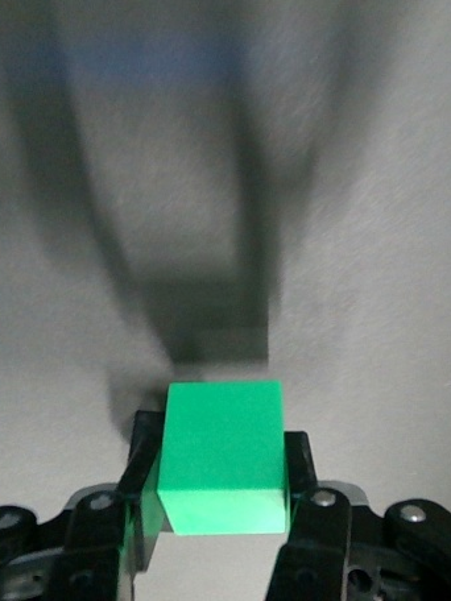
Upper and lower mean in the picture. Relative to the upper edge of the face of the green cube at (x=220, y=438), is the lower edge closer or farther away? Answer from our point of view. Closer.
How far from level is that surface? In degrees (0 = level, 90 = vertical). 88 degrees.
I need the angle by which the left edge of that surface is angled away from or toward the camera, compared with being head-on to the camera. Away by 5 degrees.
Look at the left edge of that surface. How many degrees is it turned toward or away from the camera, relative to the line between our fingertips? 0 degrees.
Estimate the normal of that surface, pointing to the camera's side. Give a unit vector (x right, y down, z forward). x=-0.06, y=-0.68, z=-0.73
